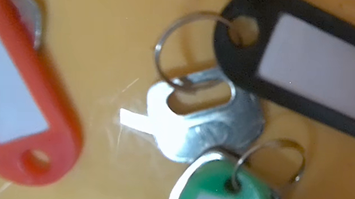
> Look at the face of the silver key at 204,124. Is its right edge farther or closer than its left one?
closer
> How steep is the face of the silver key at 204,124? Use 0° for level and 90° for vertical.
2 degrees
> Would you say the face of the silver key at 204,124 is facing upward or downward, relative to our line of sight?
down
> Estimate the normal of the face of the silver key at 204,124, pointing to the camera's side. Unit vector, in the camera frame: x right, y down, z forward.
x=-0.30, y=0.40, z=-0.87
